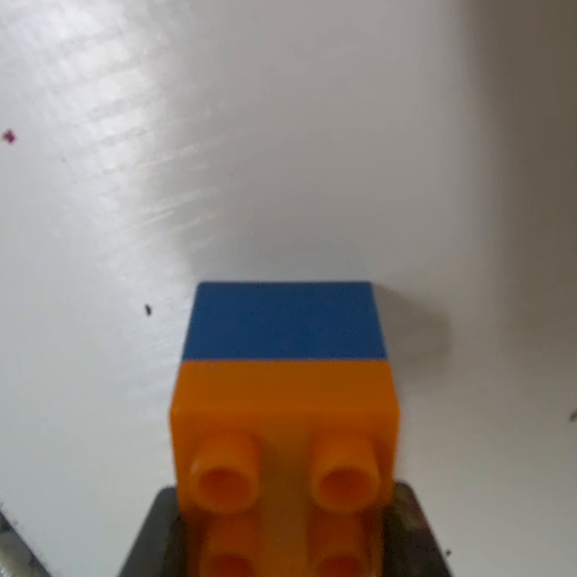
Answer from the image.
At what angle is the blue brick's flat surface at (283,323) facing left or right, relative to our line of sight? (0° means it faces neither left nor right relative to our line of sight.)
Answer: Right by 2 deg
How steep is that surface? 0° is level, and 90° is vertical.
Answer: 89 deg
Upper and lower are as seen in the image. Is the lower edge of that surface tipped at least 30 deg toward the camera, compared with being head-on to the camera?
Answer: Yes
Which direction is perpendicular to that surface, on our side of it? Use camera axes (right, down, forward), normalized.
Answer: x=0.03, y=-0.82, z=-0.57
